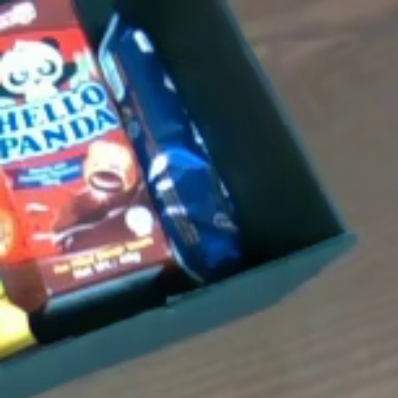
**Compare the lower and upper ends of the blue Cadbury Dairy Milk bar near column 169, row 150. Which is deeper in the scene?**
the upper end

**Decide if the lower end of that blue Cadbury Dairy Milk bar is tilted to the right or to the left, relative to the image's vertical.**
to the right

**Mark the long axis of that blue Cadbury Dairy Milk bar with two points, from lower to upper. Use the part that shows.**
column 223, row 275 and column 112, row 19

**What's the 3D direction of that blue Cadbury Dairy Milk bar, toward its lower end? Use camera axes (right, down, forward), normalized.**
[0.40, 0.87, -0.28]

